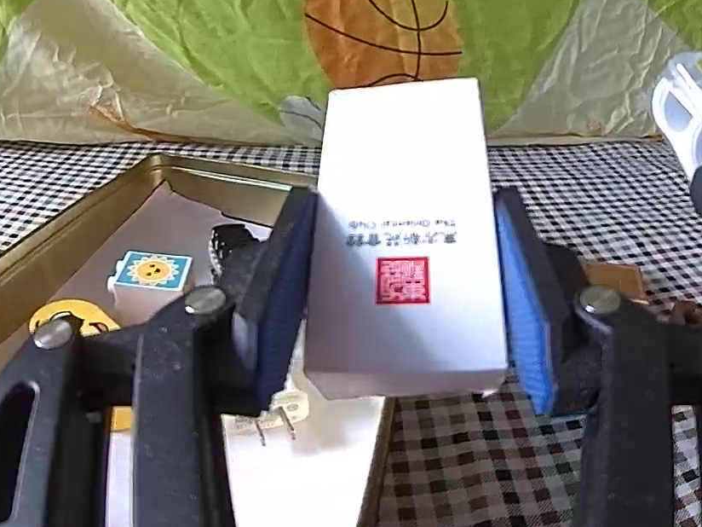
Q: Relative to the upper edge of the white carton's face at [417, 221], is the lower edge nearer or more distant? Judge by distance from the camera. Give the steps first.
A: Normal (right, down, forward): x=-0.18, y=-0.37, z=-0.91
Result: nearer
